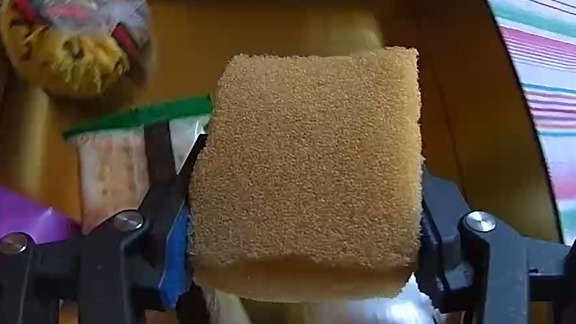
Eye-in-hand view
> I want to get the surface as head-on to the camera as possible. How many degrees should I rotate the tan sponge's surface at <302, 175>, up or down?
Turn it down by 22°.
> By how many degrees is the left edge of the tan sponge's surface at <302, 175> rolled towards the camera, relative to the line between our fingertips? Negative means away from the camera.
-4
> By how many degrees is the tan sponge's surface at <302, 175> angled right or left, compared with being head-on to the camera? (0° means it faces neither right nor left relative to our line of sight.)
Left by 3°.
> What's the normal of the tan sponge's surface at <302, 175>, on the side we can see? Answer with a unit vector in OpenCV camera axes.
[-0.08, -0.41, -0.91]
